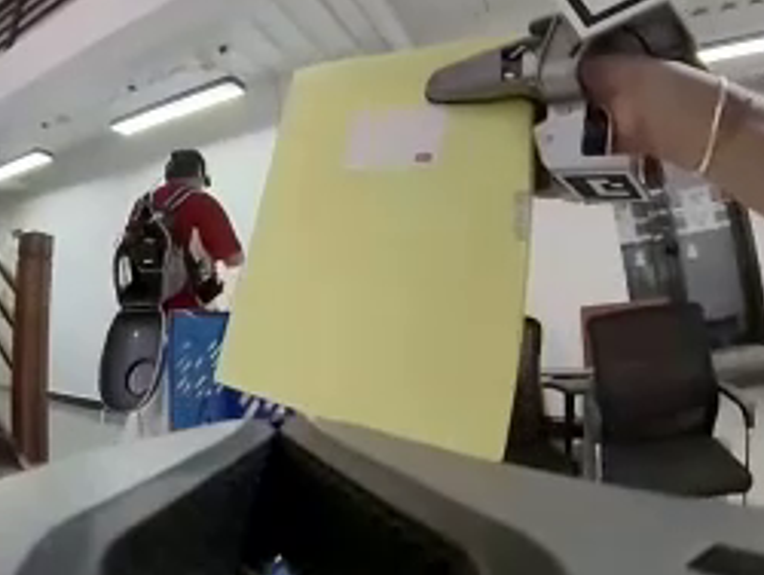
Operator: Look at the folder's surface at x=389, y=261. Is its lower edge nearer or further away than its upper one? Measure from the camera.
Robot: Nearer
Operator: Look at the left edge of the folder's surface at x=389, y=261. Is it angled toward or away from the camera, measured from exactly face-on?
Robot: Away from the camera
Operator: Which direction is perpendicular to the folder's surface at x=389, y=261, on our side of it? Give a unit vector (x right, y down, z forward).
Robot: (-0.36, -0.21, -0.91)
